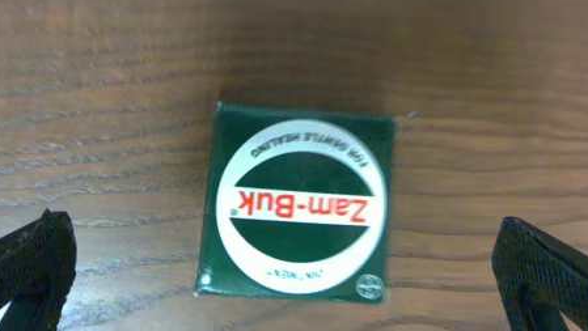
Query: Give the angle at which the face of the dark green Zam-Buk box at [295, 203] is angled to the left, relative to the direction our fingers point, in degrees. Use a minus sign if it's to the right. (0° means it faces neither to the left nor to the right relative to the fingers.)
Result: -9
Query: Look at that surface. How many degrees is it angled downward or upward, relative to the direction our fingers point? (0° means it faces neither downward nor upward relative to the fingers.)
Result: up by 31°
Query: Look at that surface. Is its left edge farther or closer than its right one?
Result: closer
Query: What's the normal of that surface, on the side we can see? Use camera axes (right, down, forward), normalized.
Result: [0.15, 0.06, -0.99]
